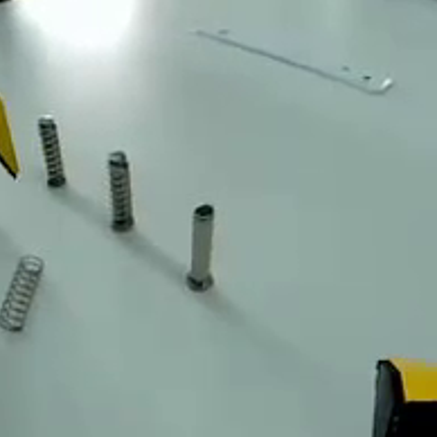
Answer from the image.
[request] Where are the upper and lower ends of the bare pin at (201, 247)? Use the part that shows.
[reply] (203, 205) and (199, 289)
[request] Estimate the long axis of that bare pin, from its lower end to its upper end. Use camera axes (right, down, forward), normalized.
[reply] x=0.04, y=-0.75, z=-0.66
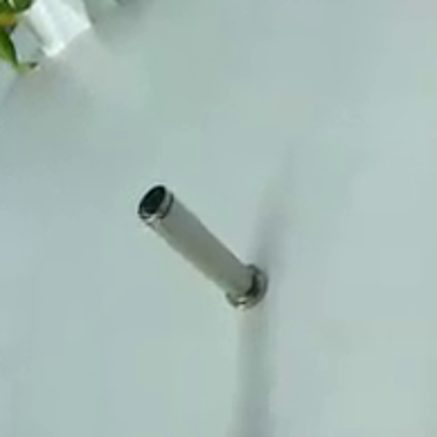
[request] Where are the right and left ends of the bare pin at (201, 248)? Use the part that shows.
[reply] (260, 299) and (144, 195)
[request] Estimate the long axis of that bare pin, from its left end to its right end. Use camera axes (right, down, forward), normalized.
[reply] x=0.53, y=0.52, z=0.67
